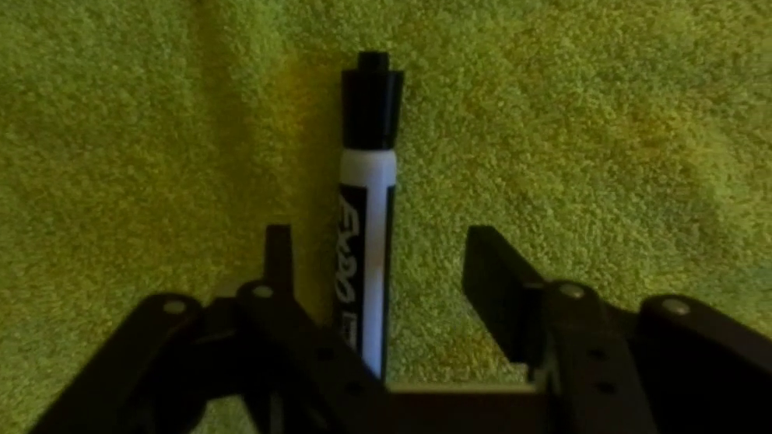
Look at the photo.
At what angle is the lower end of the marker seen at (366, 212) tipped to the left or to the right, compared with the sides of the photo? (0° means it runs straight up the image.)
2 deg left
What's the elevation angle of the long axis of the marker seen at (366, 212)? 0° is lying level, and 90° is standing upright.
1 deg
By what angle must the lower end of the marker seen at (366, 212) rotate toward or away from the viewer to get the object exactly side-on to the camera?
Turn it 14 deg toward the viewer
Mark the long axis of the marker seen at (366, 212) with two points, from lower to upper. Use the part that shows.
(361, 376) and (370, 52)
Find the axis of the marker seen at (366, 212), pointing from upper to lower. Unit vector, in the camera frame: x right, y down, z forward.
x=-0.04, y=0.97, z=0.23
